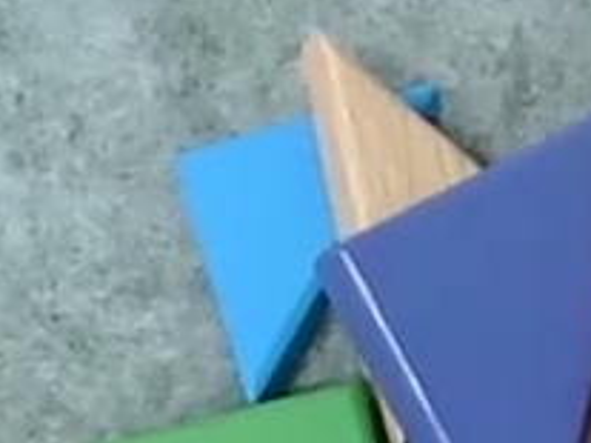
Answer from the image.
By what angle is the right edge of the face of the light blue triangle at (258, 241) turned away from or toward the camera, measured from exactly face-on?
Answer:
toward by 14°
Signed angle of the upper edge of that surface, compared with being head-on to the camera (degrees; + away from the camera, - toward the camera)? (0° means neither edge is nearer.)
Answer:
24
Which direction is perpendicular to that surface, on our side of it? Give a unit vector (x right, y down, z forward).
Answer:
[-0.20, -0.40, -0.89]
